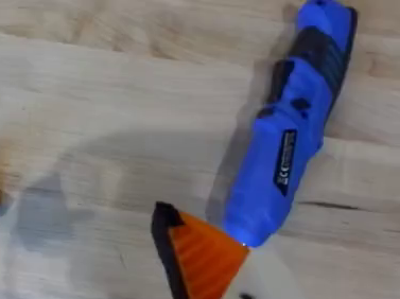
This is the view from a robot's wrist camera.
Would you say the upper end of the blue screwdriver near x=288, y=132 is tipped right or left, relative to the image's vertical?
right

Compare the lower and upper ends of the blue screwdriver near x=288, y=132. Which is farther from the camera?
upper

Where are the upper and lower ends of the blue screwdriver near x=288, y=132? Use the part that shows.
x=338, y=0 and x=246, y=244

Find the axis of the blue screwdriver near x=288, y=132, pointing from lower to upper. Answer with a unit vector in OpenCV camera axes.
[0.32, -0.93, 0.18]

